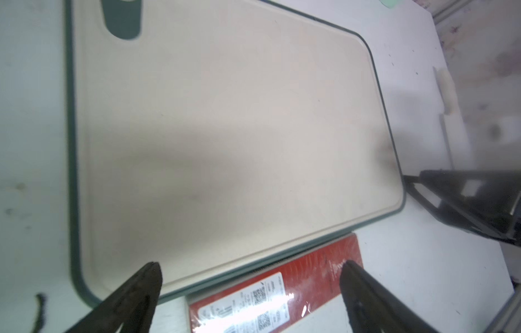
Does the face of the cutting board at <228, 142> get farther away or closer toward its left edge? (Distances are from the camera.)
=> Closer
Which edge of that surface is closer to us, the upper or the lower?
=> Lower
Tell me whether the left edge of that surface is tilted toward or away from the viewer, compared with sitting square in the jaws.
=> Toward
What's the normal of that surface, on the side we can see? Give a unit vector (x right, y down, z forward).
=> [0.46, -0.17, -0.87]
